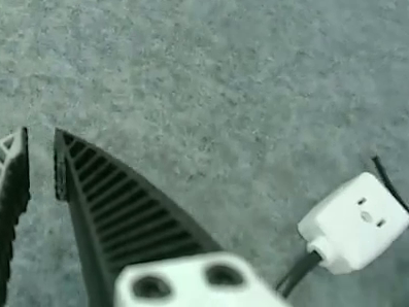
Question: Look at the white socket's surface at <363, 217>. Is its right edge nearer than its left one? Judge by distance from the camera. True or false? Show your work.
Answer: Normal (right, down, forward): x=0.42, y=-0.41, z=-0.81
Result: False

